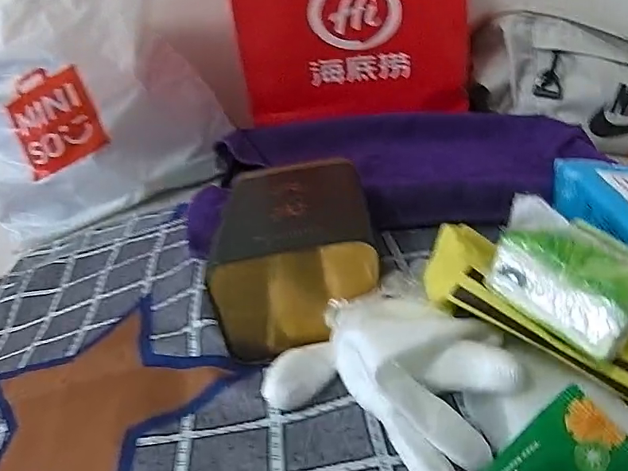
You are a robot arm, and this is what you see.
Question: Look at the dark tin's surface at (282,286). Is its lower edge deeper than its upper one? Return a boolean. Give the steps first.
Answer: Normal (right, down, forward): [0.02, 0.47, -0.88]
Result: true

